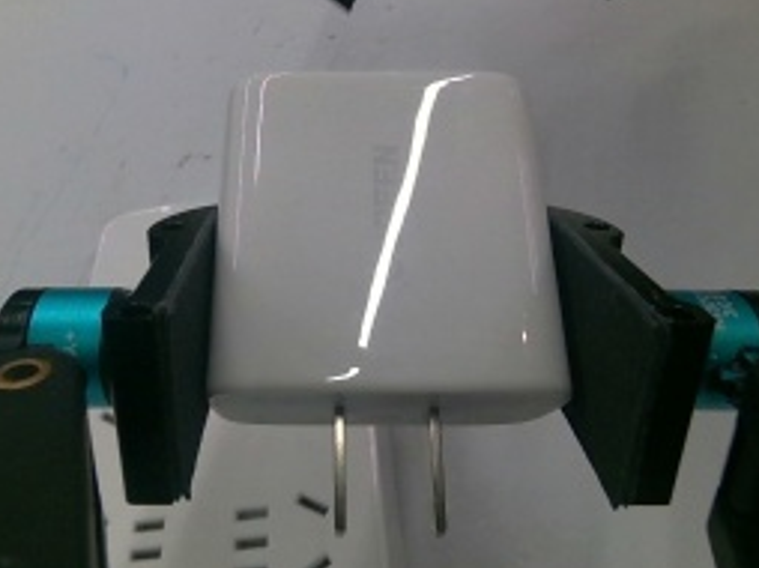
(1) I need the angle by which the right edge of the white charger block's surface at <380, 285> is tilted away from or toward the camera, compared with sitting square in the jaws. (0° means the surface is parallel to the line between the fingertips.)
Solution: 2 deg toward the camera
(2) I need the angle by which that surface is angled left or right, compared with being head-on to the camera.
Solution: 3 deg right
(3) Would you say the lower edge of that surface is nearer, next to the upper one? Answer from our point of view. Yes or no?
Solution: Yes
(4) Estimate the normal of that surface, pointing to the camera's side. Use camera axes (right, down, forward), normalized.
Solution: [0.06, -0.25, -0.97]
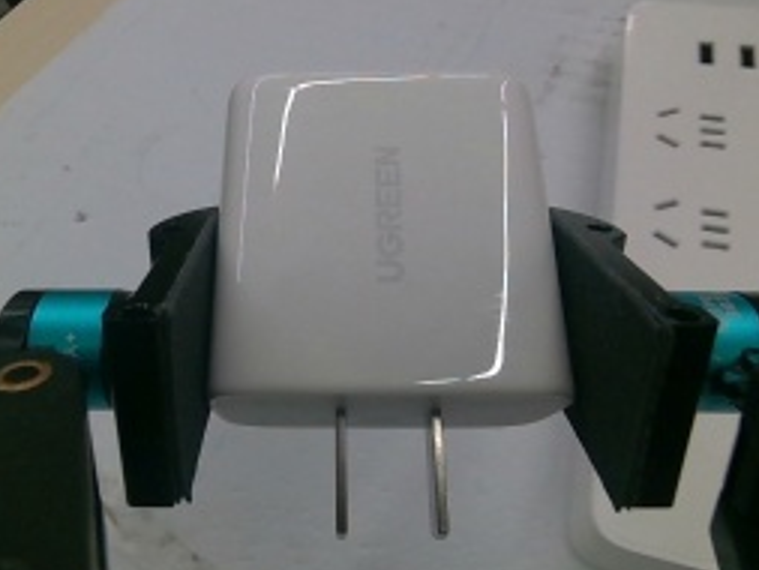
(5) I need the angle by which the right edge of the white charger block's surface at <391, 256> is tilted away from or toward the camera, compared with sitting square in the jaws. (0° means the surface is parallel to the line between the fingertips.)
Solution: 2 deg toward the camera
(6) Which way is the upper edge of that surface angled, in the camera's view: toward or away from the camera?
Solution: Away from the camera
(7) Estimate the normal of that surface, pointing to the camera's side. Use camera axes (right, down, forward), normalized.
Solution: [0.05, -0.35, -0.94]
